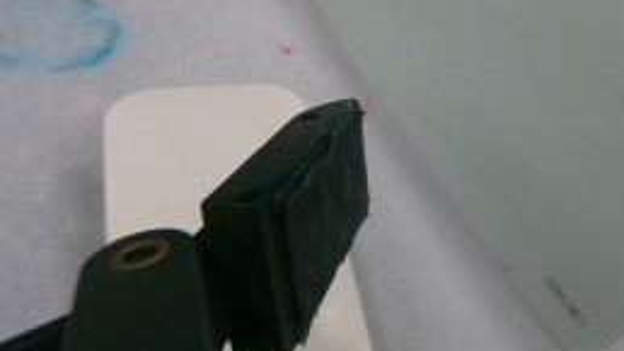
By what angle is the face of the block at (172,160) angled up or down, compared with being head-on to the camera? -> up by 32°
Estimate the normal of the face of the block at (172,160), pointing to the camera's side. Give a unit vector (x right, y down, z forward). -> [0.04, -0.50, -0.87]
